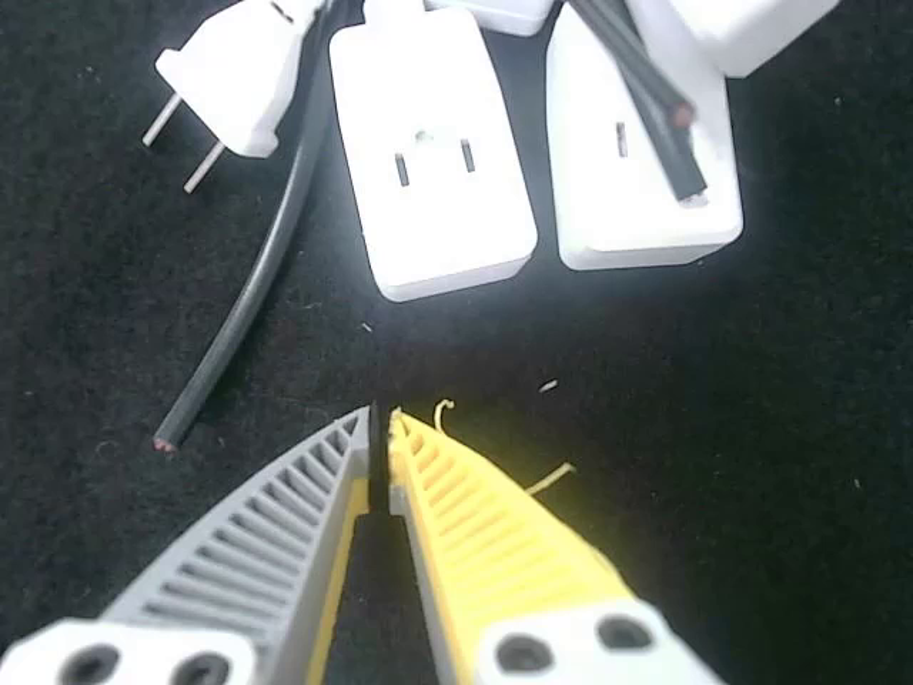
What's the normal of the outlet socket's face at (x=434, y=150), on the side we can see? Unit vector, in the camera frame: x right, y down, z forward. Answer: x=0.02, y=-0.10, z=-0.99
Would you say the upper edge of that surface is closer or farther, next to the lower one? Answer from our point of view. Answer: farther
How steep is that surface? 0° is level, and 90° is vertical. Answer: 3°
